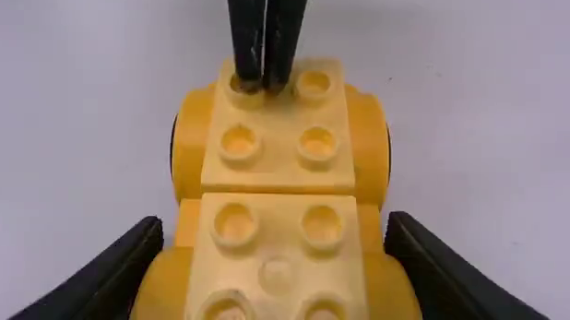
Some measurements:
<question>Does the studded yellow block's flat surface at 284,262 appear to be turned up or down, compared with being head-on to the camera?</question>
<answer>up</answer>
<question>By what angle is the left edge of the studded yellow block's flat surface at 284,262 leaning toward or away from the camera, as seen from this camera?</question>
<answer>0 deg</answer>
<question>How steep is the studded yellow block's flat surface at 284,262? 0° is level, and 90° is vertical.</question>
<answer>2 deg</answer>
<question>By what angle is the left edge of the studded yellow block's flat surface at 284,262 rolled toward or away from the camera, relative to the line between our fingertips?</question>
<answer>0 deg</answer>
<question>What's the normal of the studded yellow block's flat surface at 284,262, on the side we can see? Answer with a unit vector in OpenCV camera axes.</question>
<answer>(0.01, -0.46, -0.89)</answer>
